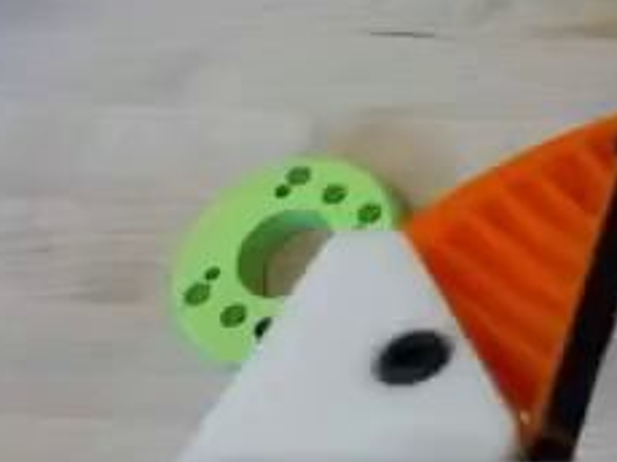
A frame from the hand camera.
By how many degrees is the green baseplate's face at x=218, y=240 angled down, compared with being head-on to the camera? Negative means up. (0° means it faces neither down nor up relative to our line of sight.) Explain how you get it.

Normal (right, down, forward): [-0.44, -0.38, -0.81]
Result: -26

